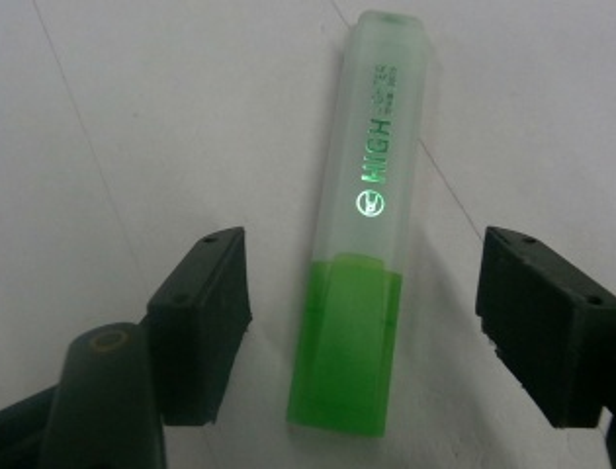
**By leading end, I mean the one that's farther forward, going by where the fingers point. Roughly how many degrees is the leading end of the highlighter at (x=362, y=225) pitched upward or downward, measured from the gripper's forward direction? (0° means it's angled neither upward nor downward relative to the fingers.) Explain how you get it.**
Ends: upper (x=392, y=13); lower (x=333, y=430)
Axis, lower to upper (right, down, forward): (0.17, -0.94, 0.30)
Fingers: (0.04, -0.31, 0.95)
Result: 54 degrees upward

